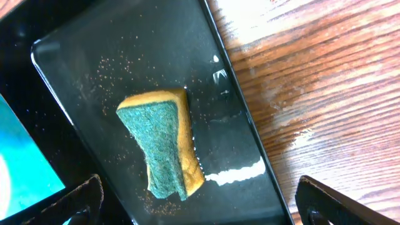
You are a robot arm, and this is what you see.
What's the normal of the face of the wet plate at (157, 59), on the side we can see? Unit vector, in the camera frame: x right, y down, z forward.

(-0.21, 0.34, -0.92)

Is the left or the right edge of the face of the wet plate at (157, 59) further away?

the left edge

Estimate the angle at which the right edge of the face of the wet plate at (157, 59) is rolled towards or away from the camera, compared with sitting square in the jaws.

towards the camera by 12°

